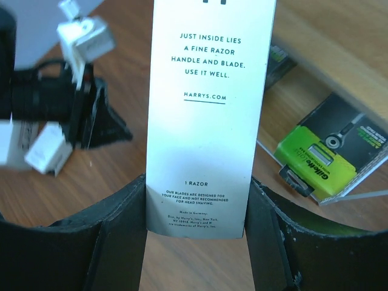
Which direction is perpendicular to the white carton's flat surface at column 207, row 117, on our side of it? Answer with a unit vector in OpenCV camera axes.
(-0.01, 0.16, -0.99)
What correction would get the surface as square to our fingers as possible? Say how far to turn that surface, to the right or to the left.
turn it left by 1 deg
